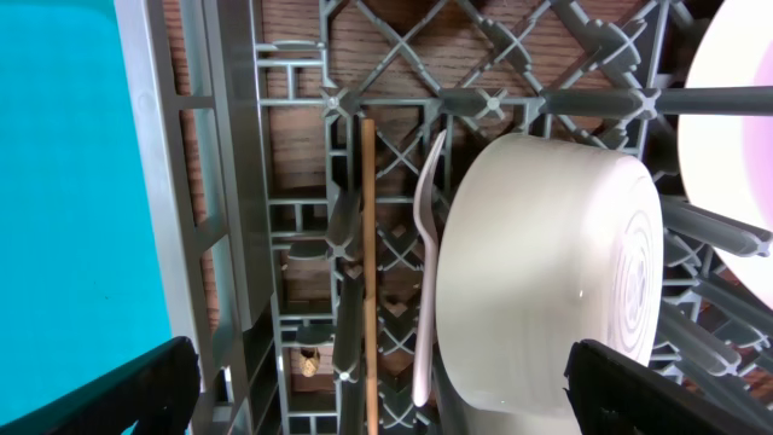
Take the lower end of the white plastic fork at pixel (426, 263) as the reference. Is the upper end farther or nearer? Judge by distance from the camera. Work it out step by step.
Ends: upper (428, 130); lower (425, 406)
Axis, lower to upper (right, down, forward): (-0.01, -0.97, -0.23)
Result: Nearer.
